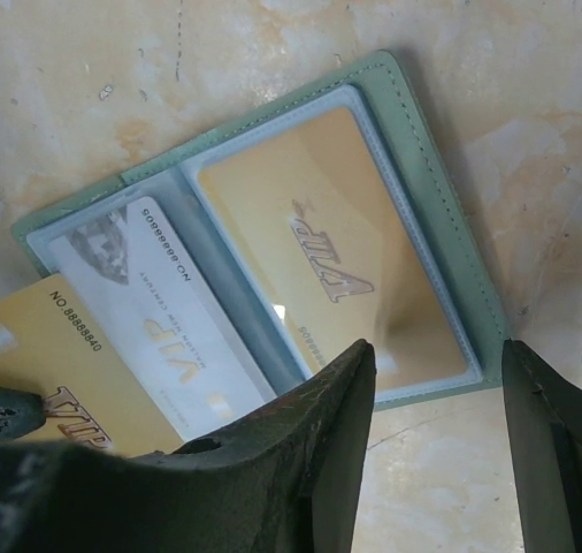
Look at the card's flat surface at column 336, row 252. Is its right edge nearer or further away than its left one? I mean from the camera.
nearer
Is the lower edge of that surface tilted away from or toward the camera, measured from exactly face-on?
away from the camera
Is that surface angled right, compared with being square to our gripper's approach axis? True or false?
false
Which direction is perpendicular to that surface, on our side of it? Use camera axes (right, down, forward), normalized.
[-0.41, 0.42, -0.81]
